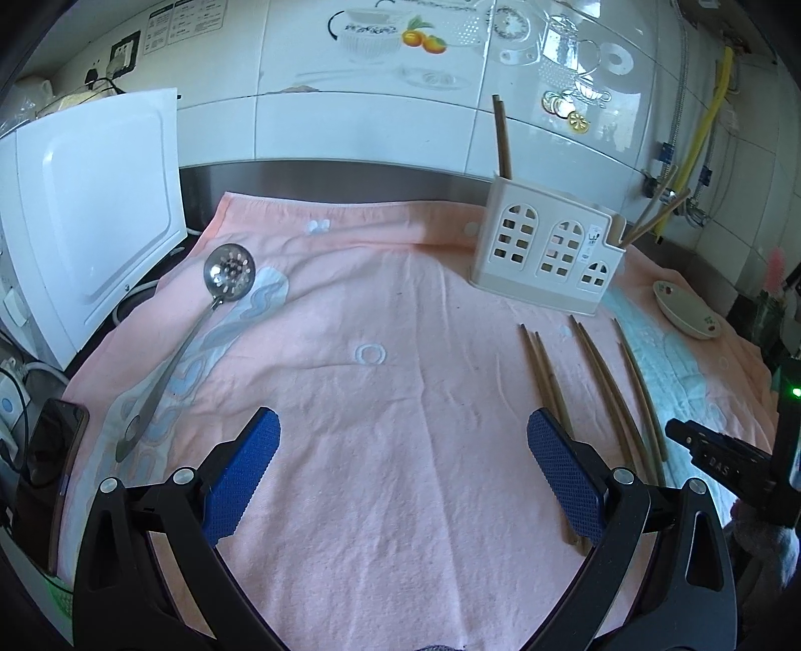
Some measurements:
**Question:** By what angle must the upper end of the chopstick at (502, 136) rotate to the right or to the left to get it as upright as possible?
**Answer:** turn it right by 18°

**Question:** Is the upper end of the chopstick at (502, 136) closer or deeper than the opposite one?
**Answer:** closer

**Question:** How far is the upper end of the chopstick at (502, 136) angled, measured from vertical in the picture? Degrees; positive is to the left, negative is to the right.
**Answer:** 6

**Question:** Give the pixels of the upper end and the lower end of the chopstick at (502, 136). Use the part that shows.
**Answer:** (496, 94) and (506, 179)

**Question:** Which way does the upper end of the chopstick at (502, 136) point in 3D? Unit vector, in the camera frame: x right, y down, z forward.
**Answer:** x=-0.24, y=-0.64, z=-0.73

